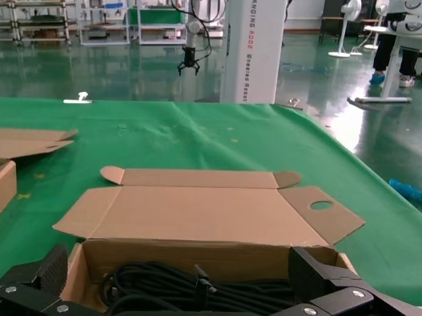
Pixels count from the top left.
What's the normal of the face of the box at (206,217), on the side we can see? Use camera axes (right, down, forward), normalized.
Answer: (0.02, -0.97, -0.26)
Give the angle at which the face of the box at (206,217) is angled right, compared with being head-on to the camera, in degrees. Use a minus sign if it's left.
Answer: 3
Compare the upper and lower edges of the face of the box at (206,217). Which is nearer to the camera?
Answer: lower
